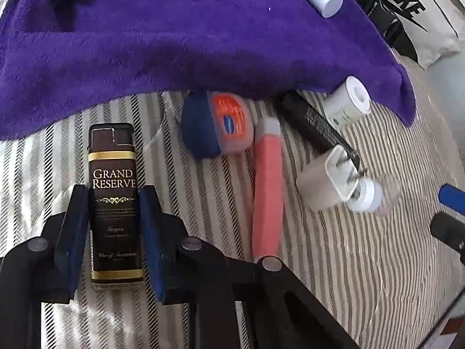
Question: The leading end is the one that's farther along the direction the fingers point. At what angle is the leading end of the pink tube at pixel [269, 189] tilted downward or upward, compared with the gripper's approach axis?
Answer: Up by 48°.

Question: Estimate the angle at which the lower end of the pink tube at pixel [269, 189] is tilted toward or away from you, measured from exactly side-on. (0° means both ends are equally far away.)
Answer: Toward by 16°.

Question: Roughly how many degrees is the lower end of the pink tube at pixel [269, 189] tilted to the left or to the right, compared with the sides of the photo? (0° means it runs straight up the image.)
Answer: Left by 1°.

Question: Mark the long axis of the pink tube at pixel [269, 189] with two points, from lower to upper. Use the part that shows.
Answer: [264, 261] and [266, 117]

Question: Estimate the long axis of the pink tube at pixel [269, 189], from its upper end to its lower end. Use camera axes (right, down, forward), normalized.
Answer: x=-0.02, y=0.95, z=-0.31

